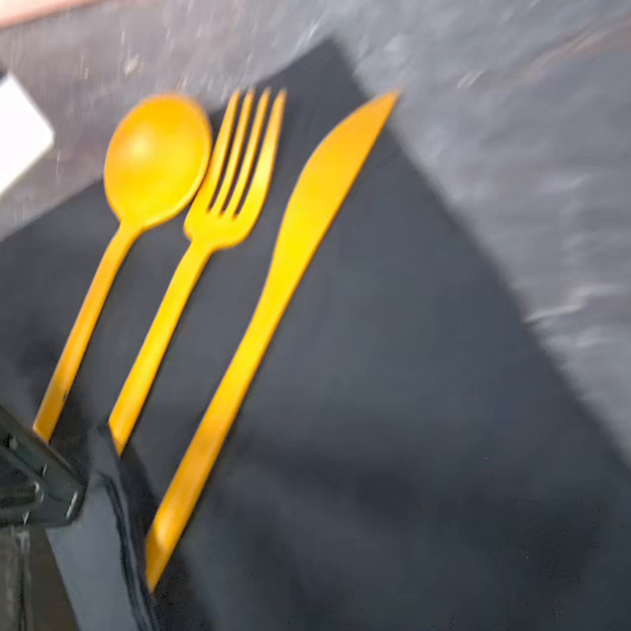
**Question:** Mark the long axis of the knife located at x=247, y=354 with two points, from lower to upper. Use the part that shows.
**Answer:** x=142, y=582 and x=368, y=89

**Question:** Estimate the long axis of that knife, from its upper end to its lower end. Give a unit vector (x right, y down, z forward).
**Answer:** x=-0.36, y=0.89, z=-0.28

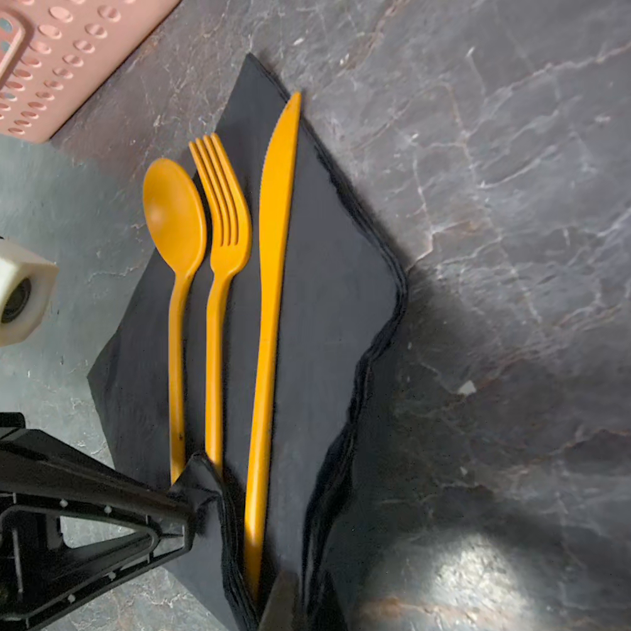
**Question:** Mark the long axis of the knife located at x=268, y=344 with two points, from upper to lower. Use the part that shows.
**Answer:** x=284, y=91 and x=251, y=590

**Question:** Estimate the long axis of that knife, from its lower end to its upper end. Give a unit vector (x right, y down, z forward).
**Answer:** x=0.08, y=-1.00, z=0.02

